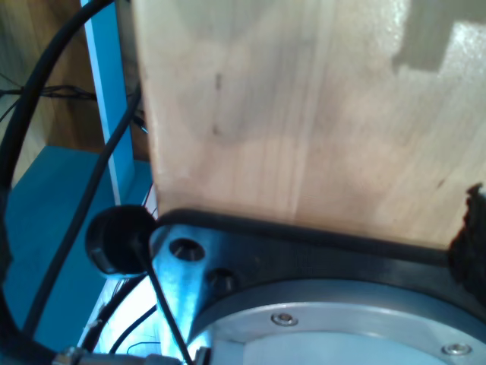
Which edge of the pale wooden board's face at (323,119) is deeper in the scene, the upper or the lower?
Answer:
Lower
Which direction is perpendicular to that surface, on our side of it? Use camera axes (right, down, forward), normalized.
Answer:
[-0.16, 0.67, -0.73]
